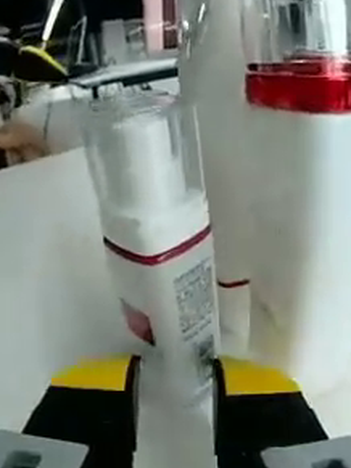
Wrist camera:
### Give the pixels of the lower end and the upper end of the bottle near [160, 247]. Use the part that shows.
[188, 402] and [135, 92]

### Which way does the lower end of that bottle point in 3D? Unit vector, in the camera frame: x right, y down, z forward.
x=0.13, y=0.90, z=0.41

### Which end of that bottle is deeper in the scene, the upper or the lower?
Lower

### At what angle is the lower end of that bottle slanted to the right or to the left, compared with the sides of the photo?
10 degrees right

